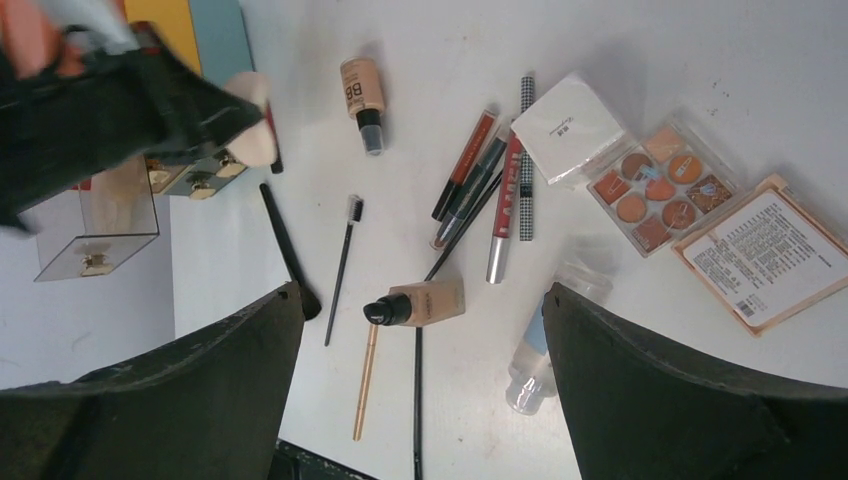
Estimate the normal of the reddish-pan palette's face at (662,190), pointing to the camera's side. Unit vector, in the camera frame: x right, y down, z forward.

(-0.61, 0.01, -0.79)

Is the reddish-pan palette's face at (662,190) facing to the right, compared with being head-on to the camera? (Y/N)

N

